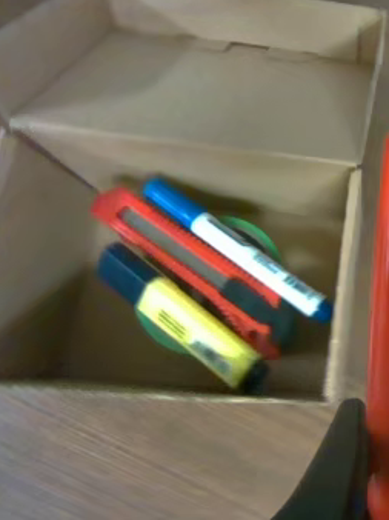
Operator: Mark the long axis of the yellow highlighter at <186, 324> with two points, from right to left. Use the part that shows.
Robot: <262, 388> and <102, 252>
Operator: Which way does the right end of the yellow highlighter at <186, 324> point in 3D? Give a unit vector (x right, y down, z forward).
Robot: x=0.68, y=0.63, z=-0.38
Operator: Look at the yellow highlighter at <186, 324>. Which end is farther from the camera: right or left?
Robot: left
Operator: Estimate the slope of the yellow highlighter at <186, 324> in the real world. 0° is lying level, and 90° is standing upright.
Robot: 0 deg
